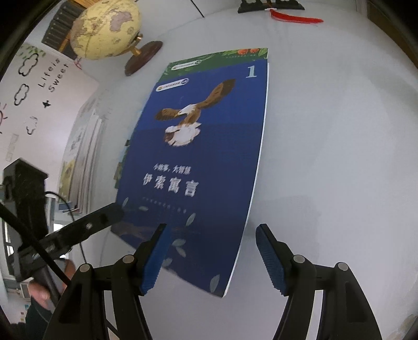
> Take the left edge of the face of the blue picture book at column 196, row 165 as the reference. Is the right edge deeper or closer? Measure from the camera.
Closer
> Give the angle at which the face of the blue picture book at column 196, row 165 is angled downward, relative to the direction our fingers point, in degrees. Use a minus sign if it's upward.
-28
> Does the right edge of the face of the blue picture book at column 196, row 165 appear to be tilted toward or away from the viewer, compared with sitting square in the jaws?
Toward
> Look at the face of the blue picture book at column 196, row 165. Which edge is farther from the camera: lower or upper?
Upper
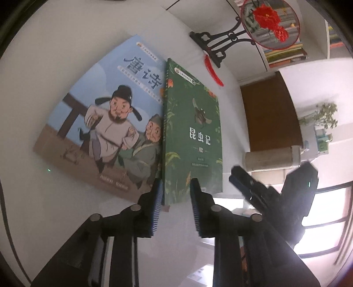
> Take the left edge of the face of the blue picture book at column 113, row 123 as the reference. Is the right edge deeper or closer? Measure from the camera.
Deeper
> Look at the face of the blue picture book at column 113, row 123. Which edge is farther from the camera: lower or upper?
Upper
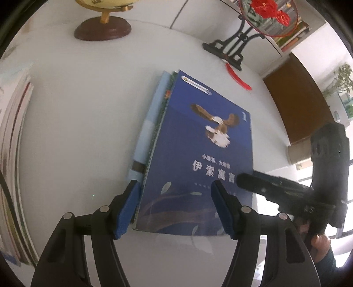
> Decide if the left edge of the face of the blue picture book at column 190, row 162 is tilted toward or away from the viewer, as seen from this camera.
Toward
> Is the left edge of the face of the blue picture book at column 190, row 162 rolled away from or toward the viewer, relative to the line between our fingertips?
Toward
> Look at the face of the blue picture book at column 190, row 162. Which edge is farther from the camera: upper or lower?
Upper
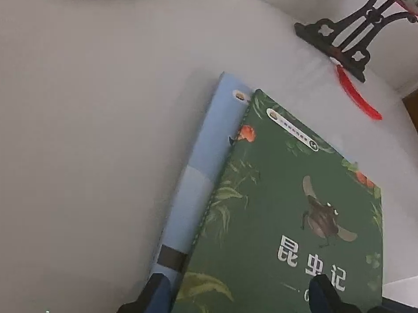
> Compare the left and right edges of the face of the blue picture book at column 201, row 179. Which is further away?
Right
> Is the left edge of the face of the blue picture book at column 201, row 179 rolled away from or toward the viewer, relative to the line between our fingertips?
Toward
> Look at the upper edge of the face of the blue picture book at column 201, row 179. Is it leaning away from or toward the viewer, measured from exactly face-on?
Away
